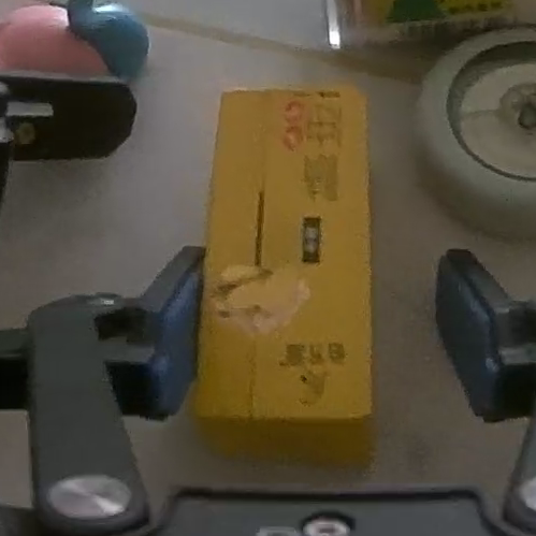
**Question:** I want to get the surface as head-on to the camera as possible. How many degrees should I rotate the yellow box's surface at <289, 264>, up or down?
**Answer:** turn it down by 25°

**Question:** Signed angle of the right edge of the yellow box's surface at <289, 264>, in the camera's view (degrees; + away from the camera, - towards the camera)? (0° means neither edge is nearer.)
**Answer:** -5

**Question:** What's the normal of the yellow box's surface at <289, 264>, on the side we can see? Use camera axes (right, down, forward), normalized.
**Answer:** [-0.10, -0.43, -0.90]

